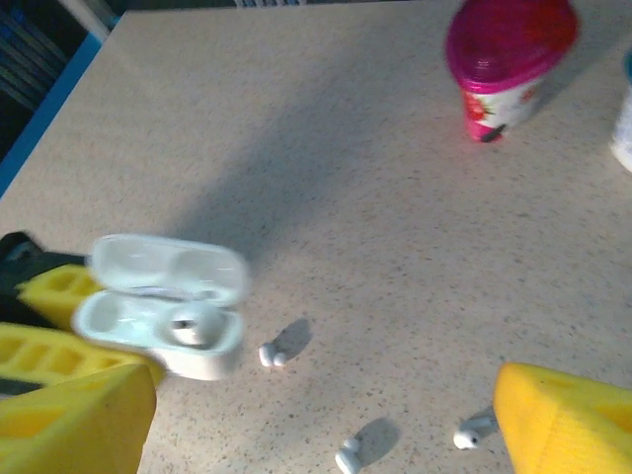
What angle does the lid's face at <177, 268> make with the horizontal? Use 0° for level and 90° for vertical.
31 degrees
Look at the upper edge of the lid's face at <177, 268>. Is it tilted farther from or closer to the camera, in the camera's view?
Closer
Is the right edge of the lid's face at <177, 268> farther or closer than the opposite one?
Closer
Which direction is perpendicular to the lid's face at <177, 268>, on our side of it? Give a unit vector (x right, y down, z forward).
[-0.09, 0.08, -0.99]
